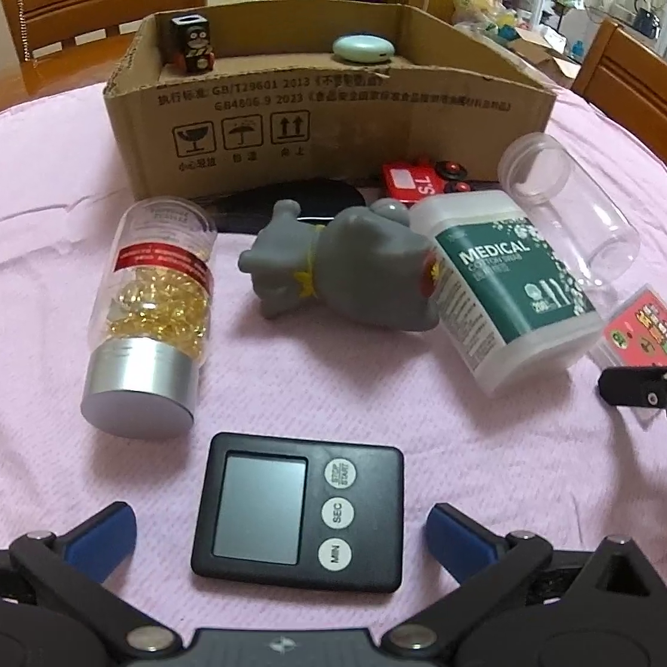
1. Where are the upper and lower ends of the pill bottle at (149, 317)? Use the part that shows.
(171, 197) and (135, 438)
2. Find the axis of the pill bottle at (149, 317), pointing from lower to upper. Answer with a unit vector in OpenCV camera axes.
x=-0.07, y=-0.86, z=0.50
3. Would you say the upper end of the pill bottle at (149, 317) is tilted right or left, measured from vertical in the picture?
Right.
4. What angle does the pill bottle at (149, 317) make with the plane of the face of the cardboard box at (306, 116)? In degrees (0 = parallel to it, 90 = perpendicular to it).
78°.
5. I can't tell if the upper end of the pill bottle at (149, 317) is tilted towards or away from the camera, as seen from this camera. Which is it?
Away.
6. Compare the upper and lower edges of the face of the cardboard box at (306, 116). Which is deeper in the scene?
Lower.
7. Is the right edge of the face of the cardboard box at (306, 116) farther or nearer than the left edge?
Farther.
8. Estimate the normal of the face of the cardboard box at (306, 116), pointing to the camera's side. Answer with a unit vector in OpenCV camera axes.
x=0.24, y=0.79, z=-0.57
